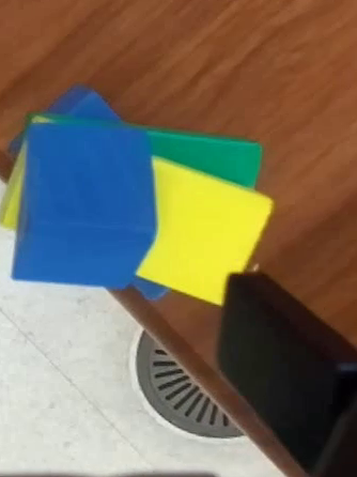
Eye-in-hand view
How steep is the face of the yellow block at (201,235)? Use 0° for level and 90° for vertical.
6°
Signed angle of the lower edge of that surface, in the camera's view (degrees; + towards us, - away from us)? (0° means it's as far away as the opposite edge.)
-18
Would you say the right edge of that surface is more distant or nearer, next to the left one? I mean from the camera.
more distant
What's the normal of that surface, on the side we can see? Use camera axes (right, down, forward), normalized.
(0.17, 0.31, -0.93)
